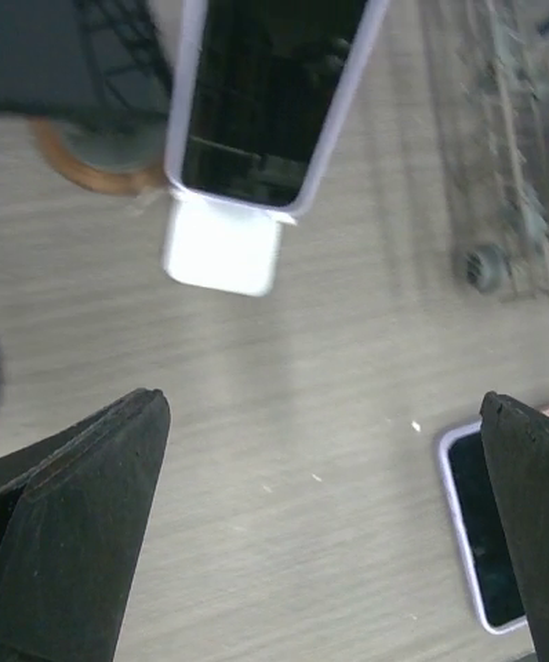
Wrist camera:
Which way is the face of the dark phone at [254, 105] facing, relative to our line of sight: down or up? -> Down
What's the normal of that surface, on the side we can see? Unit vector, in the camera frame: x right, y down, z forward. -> [0.01, 0.79, -0.61]
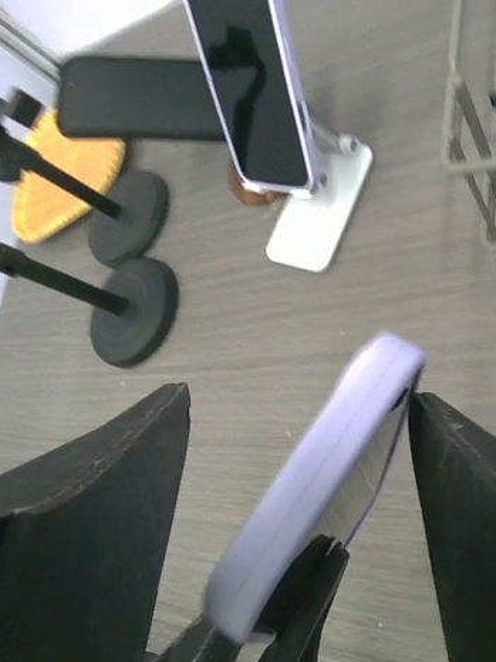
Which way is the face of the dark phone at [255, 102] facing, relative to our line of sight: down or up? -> Down
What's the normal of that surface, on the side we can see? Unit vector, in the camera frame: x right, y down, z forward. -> [-0.63, 0.61, -0.48]
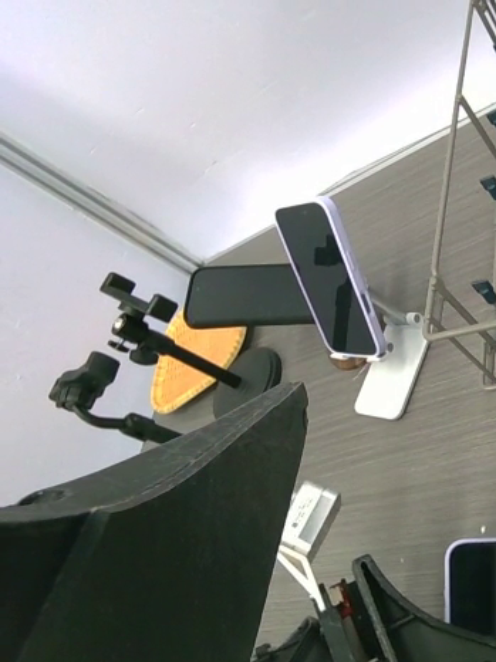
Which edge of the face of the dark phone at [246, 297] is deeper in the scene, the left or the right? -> Left
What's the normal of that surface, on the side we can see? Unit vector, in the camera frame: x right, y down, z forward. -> [-0.22, -0.55, -0.81]
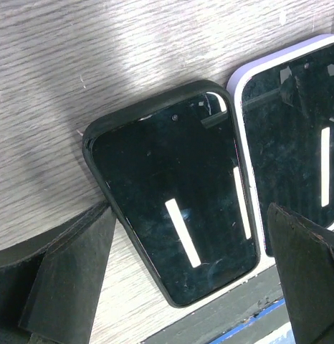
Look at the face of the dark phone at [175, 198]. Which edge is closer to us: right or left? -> Left
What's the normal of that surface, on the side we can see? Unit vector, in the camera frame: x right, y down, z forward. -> [0.29, 0.46, -0.84]
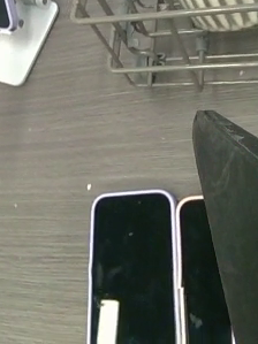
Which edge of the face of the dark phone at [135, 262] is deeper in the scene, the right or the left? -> Left
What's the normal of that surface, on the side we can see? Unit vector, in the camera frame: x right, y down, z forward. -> [-0.36, -0.24, -0.90]
